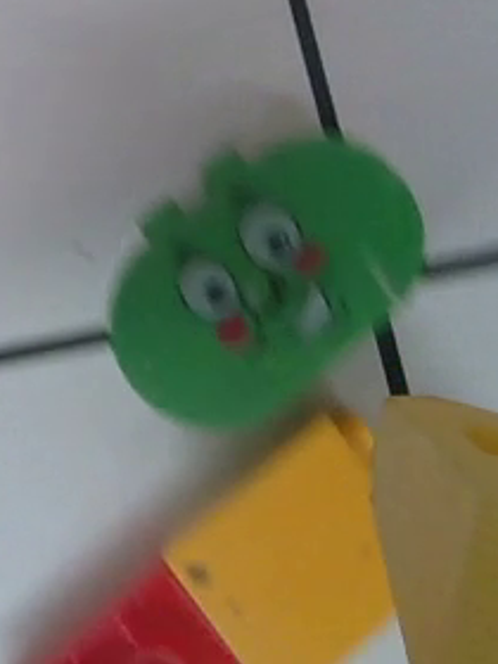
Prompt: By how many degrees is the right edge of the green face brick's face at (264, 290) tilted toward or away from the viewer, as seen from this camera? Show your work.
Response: Normal (right, down, forward): x=0.01, y=0.00, z=-1.00
Result: 1° away

